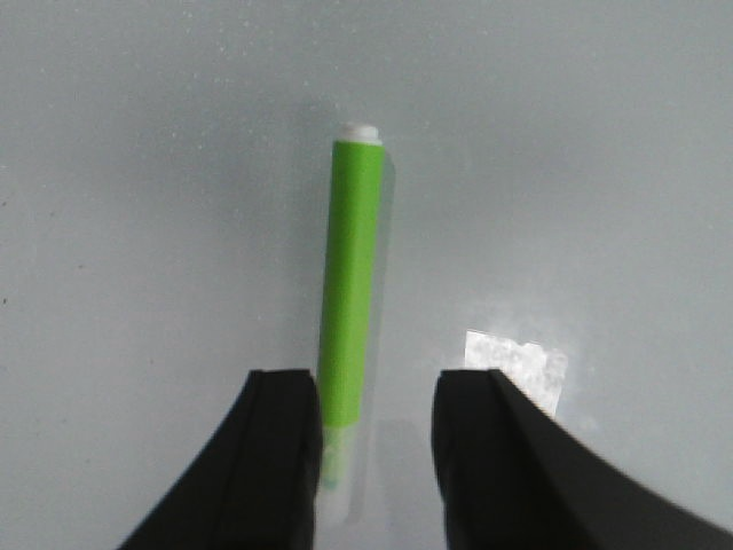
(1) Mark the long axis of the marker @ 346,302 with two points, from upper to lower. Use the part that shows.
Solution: 357,124 and 334,490
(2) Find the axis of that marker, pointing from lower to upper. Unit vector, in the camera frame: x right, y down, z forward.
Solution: [0.07, -0.96, -0.25]
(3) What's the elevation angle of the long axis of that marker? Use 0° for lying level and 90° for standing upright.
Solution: 4 degrees
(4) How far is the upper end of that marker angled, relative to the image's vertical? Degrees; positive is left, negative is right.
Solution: -4
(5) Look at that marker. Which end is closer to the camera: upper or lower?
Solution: Upper
